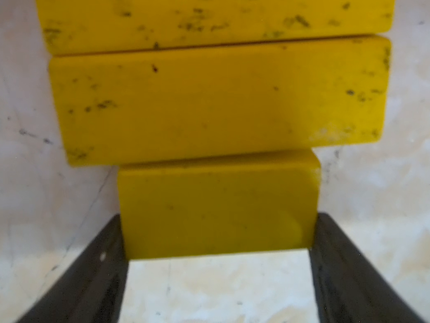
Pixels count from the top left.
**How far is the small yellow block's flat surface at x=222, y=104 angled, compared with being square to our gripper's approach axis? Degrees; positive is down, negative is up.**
-12

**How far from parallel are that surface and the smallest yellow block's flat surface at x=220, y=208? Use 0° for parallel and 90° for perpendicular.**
0 degrees.

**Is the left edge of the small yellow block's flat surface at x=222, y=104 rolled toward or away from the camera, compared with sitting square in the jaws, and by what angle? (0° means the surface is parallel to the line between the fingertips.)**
Toward the camera by 5 degrees.

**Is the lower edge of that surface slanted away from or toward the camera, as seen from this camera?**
Away from the camera.

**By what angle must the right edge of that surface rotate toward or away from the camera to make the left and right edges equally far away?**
Turn it toward the camera by 6 degrees.

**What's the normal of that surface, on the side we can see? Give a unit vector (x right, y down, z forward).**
(0.07, 0.52, -0.85)

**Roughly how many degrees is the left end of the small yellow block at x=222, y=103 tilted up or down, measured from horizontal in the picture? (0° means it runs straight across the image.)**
Down by 6 degrees.

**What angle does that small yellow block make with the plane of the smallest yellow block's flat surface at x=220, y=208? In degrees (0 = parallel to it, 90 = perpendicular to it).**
0 degrees.

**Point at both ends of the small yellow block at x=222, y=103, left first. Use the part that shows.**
x=50, y=120 and x=396, y=86

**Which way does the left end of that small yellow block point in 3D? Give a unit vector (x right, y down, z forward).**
(-0.99, 0.10, -0.03)

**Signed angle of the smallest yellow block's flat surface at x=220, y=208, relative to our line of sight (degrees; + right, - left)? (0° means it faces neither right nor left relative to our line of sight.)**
7

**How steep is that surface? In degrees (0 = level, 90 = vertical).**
1 degree.

